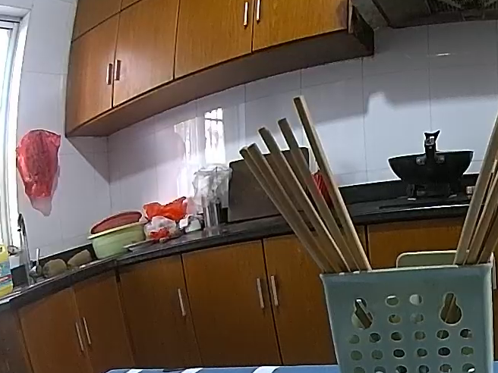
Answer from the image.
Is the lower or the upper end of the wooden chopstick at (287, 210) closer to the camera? Upper.
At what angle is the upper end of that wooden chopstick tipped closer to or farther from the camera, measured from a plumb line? 10° closer.
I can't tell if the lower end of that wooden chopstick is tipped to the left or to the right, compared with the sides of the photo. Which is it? Right.
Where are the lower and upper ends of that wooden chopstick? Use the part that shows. (331, 274) and (244, 146)
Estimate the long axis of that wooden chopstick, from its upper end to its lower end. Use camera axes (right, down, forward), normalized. [0.58, 0.81, 0.07]
